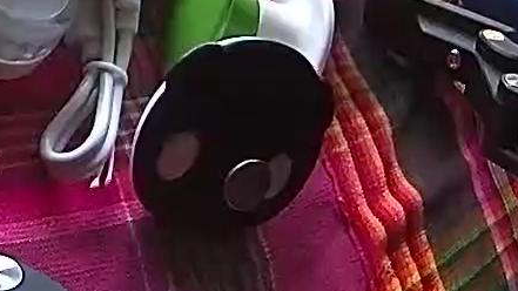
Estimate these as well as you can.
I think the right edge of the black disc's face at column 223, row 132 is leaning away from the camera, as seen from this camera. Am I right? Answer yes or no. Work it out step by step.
Normal (right, down, forward): x=0.52, y=0.42, z=-0.75
Result: yes

